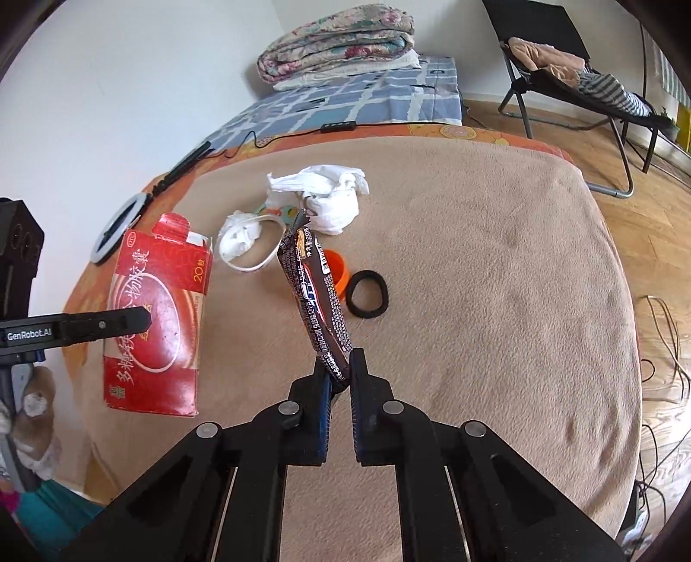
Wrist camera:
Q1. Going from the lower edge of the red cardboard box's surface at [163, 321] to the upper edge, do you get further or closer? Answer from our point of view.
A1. further

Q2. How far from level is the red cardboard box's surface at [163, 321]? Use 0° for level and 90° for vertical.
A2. 52 degrees

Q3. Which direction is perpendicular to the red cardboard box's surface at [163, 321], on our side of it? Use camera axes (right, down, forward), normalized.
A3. x=0.59, y=-0.28, z=-0.76

